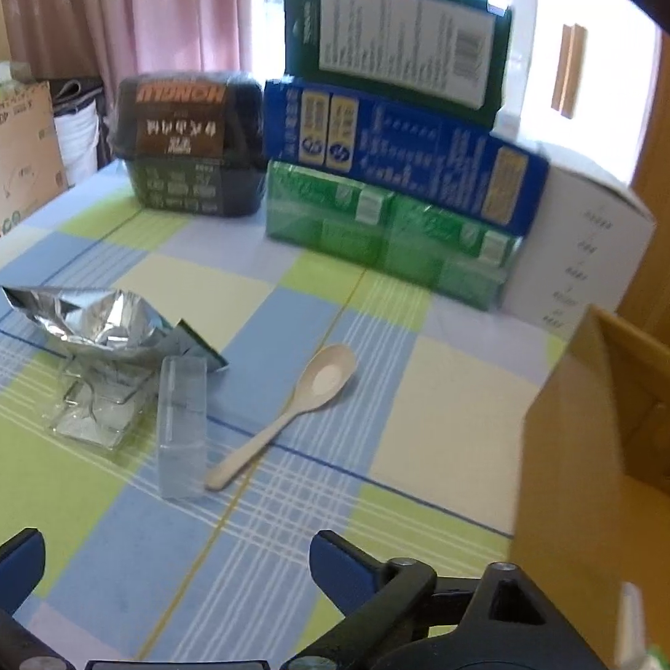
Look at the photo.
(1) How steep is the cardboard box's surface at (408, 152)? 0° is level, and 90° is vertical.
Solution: 89 degrees.
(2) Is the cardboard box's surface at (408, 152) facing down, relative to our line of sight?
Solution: Yes.
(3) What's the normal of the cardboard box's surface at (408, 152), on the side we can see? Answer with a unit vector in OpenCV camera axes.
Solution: (-0.28, 0.57, -0.77)
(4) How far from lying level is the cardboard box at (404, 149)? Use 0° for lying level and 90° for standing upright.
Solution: 1 degree.
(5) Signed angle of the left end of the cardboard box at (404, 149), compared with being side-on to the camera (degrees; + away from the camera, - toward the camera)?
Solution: 3
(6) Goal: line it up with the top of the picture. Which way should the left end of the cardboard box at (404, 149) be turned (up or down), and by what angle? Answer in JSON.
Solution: {"turn": "down", "degrees": 17}
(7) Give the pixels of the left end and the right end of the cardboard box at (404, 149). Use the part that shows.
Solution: (261, 116) and (539, 202)
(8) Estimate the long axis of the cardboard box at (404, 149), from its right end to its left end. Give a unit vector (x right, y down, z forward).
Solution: (-0.94, -0.33, 0.10)
